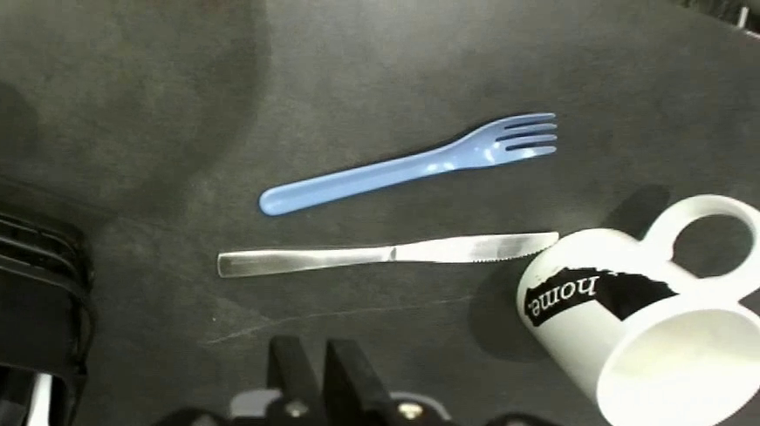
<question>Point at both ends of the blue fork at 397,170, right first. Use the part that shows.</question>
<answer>556,127 and 260,206</answer>
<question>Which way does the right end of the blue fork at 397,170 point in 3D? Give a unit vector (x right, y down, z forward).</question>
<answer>x=0.96, y=-0.24, z=0.13</answer>
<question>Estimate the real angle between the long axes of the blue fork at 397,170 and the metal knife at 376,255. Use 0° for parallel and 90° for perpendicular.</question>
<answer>12°</answer>
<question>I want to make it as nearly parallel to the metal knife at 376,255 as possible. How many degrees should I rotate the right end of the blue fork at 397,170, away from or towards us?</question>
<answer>Turn it away from us by 5°</answer>
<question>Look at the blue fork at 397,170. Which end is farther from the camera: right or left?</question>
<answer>Right</answer>
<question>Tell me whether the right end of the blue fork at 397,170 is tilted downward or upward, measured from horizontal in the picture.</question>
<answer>Up</answer>
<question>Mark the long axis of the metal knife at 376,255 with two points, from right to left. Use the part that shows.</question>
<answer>558,243 and 218,265</answer>
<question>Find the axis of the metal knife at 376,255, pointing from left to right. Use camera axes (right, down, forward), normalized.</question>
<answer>x=0.97, y=-0.05, z=0.22</answer>
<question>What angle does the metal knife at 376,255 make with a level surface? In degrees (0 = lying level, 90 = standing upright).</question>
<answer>0°</answer>
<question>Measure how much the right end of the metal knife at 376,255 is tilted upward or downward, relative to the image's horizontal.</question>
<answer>Up by 4°</answer>
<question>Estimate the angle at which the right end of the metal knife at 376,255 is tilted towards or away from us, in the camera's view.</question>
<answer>Away by 13°</answer>
